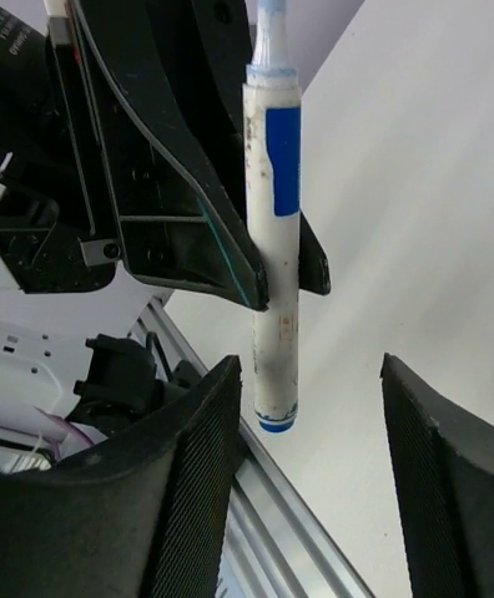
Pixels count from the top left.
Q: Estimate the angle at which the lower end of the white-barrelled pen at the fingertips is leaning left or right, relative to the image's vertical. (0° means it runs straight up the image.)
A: Right by 2 degrees
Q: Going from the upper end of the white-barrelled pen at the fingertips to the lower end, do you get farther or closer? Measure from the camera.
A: Farther
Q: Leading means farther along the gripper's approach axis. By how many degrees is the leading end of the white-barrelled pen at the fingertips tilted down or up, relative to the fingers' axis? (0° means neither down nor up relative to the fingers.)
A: Up by 68 degrees
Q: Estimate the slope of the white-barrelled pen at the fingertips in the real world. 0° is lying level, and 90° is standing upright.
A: 40 degrees
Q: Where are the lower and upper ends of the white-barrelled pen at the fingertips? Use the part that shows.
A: x=281, y=431 and x=267, y=0
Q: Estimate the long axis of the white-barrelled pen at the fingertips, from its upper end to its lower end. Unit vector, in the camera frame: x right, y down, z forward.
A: [0.06, 0.89, 0.45]
